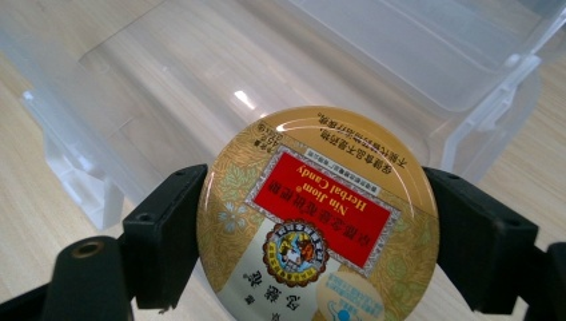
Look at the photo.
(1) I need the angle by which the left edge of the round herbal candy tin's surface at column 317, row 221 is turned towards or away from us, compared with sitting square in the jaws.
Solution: Away by 2 degrees
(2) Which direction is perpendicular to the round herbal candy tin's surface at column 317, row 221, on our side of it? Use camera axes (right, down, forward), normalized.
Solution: (-0.03, -0.19, -0.98)
